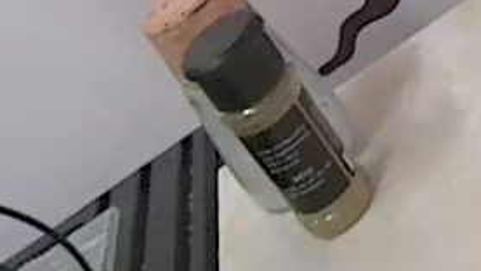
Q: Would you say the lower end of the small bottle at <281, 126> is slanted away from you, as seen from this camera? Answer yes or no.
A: Yes.
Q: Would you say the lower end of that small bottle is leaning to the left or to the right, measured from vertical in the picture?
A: To the right.
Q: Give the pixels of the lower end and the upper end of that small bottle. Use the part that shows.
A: <352, 224> and <209, 27>
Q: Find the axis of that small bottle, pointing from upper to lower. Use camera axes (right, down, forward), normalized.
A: x=0.57, y=0.72, z=0.39
